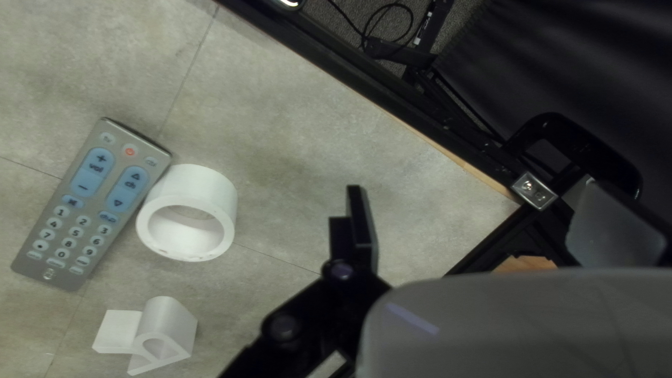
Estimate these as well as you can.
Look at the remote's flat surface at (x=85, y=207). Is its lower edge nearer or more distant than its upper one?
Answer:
more distant
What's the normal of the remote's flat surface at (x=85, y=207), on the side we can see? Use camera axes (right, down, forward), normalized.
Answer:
x=0.16, y=0.53, z=-0.83
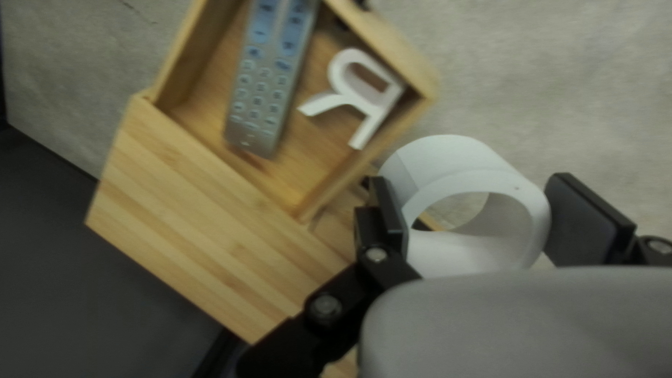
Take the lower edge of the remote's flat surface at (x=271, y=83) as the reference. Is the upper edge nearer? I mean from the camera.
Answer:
yes
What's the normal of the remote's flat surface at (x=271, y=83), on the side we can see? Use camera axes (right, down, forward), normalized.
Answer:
x=-0.18, y=0.47, z=-0.86
